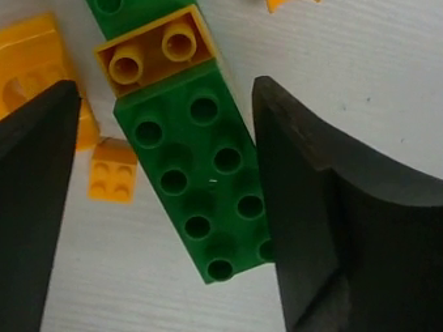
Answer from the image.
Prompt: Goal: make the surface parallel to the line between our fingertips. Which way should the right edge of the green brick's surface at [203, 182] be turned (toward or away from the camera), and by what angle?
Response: turn it 1 degree away from the camera

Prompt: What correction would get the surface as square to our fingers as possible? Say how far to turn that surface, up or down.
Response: turn it 37 degrees down

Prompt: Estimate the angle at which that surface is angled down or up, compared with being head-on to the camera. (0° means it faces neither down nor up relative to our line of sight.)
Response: 30 degrees down

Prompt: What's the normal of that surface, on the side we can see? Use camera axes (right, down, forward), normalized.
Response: (0.05, 0.47, -0.88)

